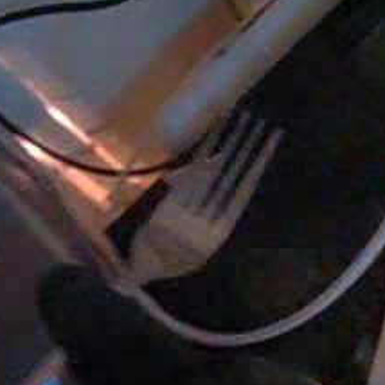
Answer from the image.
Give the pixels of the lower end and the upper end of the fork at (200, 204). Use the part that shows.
(144, 286) and (259, 117)
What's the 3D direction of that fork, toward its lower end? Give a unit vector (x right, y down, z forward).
[-0.55, 0.83, -0.08]
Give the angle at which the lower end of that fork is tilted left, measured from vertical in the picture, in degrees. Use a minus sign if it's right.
34
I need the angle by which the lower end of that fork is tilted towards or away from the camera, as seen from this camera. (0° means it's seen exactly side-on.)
4° towards
